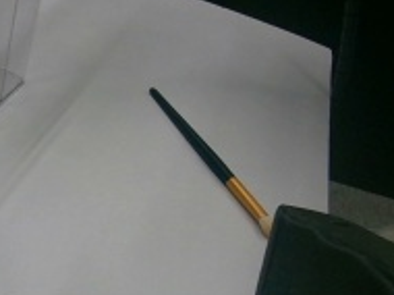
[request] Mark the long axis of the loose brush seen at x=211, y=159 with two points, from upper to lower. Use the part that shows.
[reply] x=151, y=89 and x=273, y=232
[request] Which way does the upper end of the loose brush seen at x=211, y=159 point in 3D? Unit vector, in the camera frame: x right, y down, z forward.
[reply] x=-0.51, y=-0.62, z=0.60
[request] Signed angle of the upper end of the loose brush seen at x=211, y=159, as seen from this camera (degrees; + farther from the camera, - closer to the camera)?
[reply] 36
